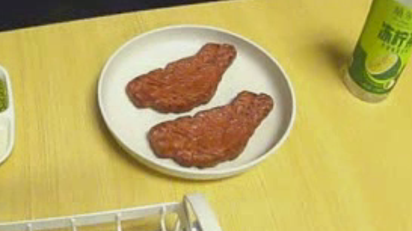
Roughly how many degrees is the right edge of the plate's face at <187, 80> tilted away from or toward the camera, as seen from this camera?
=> Away by 5°.
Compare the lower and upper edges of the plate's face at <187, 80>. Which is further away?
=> Upper.
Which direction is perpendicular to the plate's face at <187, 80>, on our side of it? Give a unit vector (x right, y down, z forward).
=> [0.10, -0.61, -0.78]
